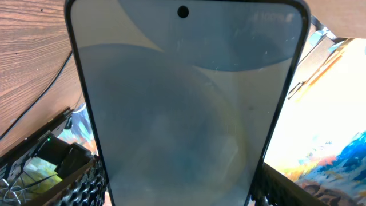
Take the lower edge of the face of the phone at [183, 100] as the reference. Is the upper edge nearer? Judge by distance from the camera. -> Yes.
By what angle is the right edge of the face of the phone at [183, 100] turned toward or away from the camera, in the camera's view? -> 2 degrees toward.
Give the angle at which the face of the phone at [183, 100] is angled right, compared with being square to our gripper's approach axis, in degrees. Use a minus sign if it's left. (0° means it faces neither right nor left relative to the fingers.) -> -2
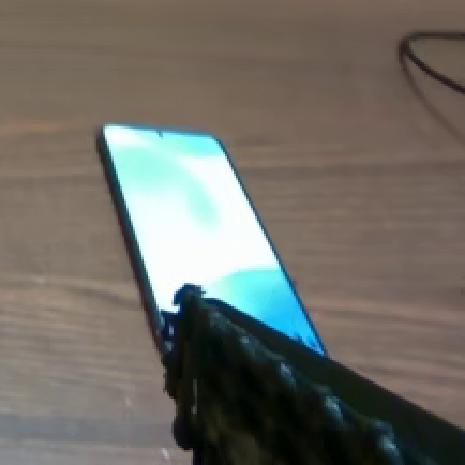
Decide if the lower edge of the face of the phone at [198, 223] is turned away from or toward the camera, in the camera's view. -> Toward.
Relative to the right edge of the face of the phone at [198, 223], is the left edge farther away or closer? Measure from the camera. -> Closer.
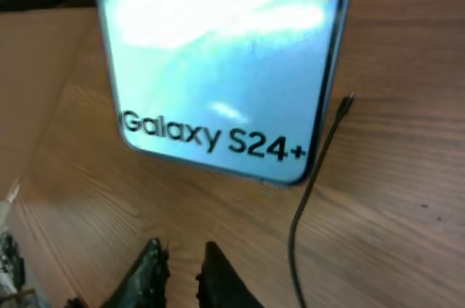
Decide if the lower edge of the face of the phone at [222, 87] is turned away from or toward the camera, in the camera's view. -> Away.
